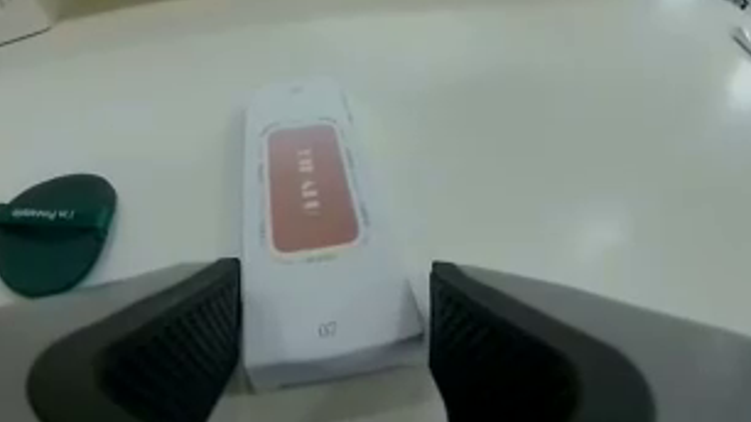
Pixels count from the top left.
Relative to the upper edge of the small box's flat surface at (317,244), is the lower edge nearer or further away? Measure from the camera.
nearer
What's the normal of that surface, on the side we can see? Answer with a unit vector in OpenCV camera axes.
(0.04, -0.54, -0.84)
